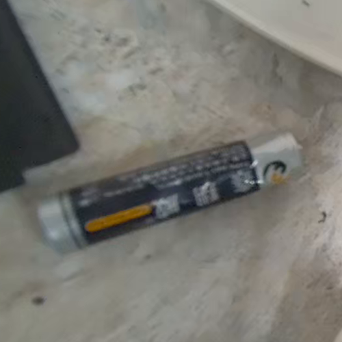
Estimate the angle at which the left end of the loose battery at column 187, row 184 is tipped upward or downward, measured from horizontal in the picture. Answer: 18 degrees down
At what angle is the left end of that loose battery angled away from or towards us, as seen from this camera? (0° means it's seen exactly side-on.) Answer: 3 degrees towards
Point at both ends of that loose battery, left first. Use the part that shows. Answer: column 42, row 230 and column 300, row 148
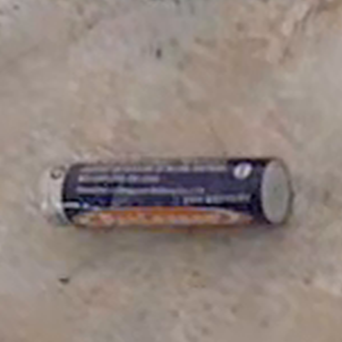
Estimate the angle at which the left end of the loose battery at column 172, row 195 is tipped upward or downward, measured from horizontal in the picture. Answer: 1 degree down
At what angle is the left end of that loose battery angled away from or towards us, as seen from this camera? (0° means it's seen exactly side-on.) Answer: 34 degrees away
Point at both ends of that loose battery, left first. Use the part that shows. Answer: column 53, row 198 and column 291, row 192
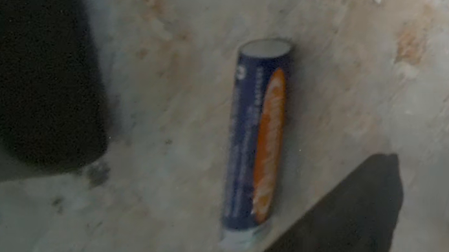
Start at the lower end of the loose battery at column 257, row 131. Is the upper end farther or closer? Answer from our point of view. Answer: closer
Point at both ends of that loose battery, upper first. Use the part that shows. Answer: column 267, row 39 and column 246, row 234
